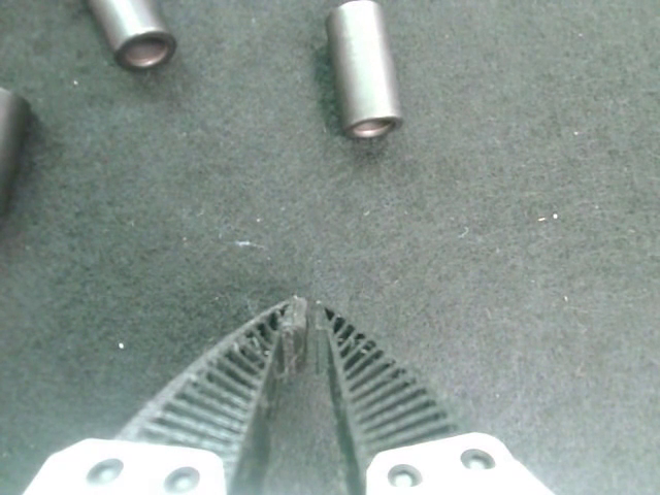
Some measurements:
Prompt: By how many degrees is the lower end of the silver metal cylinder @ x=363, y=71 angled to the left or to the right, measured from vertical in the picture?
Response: 10° right.

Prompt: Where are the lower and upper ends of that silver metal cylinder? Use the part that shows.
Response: x=375, y=136 and x=351, y=0

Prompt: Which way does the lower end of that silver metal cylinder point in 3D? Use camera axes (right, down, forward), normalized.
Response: [0.17, 0.98, -0.06]

